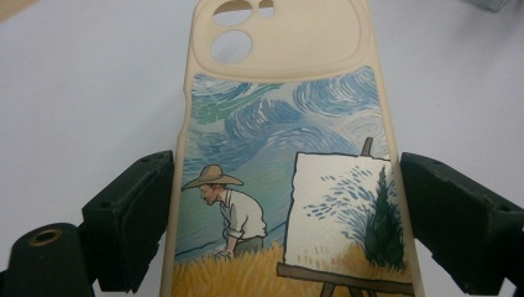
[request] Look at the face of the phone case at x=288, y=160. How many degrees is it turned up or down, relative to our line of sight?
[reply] 21 degrees up
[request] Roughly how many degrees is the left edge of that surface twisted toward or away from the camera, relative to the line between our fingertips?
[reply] 1 degree away from the camera
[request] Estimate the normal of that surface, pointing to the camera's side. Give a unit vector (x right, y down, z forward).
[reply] x=-0.01, y=-0.40, z=-0.92
